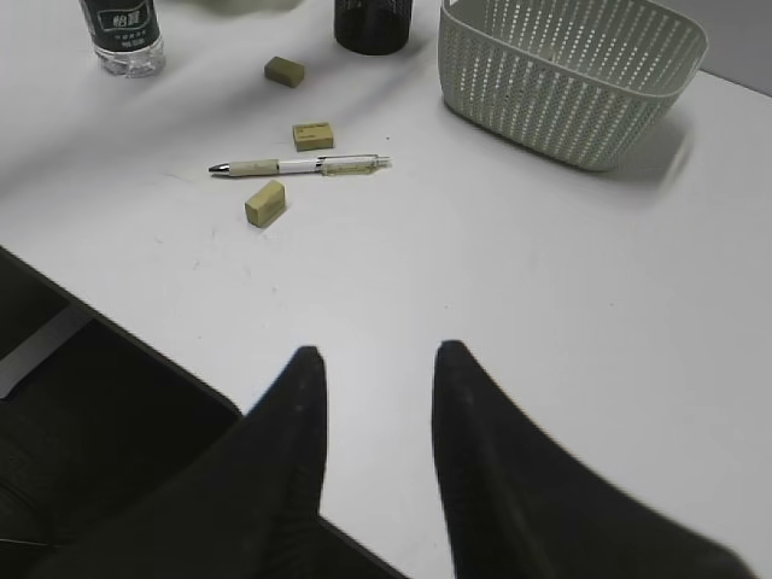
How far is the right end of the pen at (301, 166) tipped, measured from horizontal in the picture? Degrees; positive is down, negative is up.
-3
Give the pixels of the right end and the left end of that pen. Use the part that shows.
(390, 162) and (209, 170)
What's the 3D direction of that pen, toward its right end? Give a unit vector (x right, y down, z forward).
(0.97, -0.09, 0.20)
